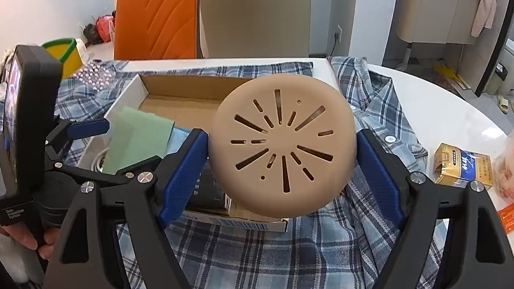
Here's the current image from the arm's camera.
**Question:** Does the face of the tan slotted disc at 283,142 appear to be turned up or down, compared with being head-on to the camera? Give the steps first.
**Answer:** Normal (right, down, forward): x=-0.16, y=-0.22, z=-0.96
Result: Up

